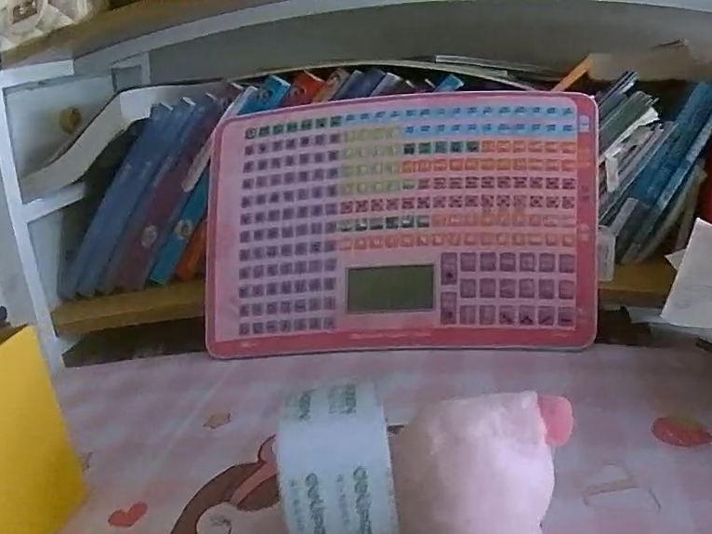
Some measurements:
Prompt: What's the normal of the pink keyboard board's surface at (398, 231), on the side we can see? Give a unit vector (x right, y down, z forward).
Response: [-0.25, -0.15, -0.96]

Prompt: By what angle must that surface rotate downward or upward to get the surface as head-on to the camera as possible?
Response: turn it 12° down

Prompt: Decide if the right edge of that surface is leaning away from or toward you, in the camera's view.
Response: toward

